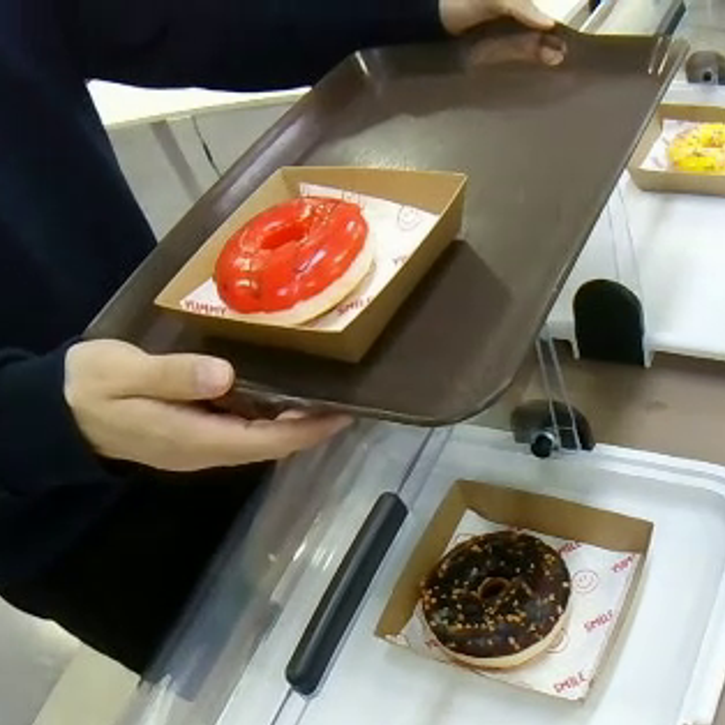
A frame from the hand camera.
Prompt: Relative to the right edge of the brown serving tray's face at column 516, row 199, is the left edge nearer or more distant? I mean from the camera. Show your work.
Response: Normal (right, down, forward): x=-0.33, y=-0.66, z=-0.67
Result: more distant

